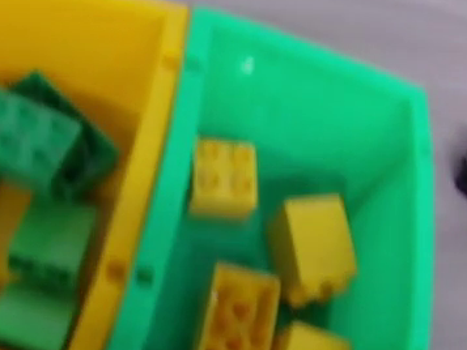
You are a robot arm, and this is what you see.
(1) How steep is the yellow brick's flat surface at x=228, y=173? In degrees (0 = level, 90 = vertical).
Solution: 8 degrees
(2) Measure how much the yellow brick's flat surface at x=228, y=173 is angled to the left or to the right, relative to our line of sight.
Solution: right by 16 degrees
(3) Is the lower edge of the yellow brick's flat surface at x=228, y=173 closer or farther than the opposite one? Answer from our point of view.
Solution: closer
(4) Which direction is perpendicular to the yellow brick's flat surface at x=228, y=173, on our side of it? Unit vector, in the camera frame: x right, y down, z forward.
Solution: (0.27, -0.32, -0.91)
